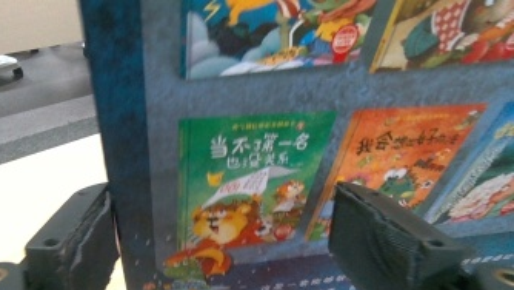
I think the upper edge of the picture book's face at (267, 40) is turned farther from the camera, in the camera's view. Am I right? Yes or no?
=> no
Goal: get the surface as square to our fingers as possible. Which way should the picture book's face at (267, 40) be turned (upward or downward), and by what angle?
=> turn it 21 degrees up
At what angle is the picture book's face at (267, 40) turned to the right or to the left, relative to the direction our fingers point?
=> 9 degrees right
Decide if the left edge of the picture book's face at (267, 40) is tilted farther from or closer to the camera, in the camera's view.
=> closer
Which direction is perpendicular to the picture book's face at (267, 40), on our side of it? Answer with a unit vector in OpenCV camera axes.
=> (0.30, 0.52, -0.80)
